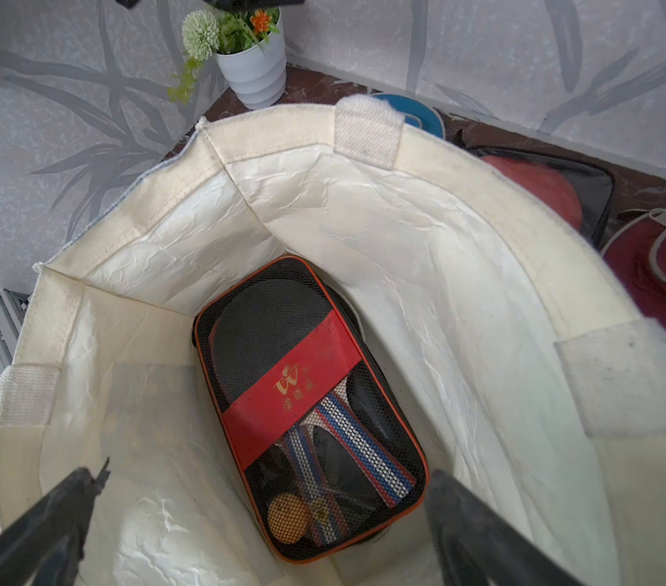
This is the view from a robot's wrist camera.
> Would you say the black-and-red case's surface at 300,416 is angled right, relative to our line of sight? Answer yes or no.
no
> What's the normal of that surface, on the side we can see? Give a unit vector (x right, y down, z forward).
x=-0.10, y=-0.35, z=-0.93
